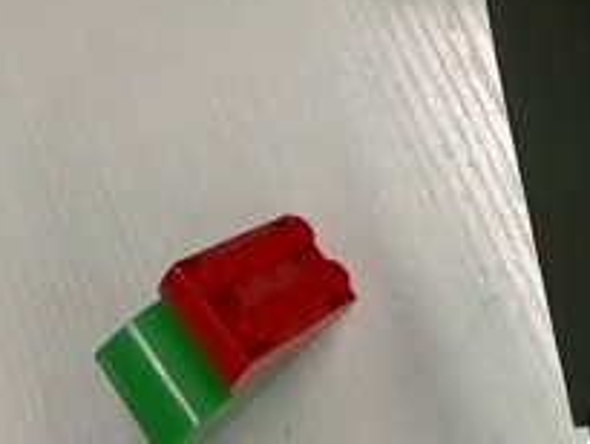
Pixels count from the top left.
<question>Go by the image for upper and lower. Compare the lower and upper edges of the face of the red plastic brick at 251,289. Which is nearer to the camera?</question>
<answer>Lower</answer>
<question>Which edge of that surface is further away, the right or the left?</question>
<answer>Right</answer>
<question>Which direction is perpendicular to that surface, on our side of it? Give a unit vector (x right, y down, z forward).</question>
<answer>(0.55, -0.60, -0.57)</answer>
